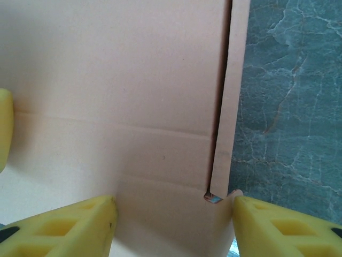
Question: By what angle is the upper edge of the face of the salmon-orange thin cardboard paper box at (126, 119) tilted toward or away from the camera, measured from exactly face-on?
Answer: Toward the camera by 1°

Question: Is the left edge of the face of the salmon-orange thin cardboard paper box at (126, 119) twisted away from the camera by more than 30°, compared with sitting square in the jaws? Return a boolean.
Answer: False

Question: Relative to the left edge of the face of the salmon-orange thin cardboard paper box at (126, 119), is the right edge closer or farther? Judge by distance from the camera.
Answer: Closer

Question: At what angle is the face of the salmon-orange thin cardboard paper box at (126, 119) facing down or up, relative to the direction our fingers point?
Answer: Up by 23°

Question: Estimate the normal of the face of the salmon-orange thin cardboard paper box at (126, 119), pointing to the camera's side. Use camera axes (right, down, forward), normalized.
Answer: (-0.34, 0.05, -0.94)

